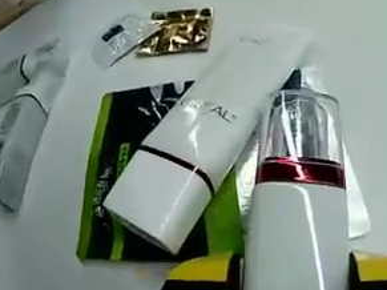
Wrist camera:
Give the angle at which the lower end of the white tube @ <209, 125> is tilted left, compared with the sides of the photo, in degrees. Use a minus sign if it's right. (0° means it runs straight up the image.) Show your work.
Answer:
Ends: lower <138, 234>; upper <291, 22>
Result: 36
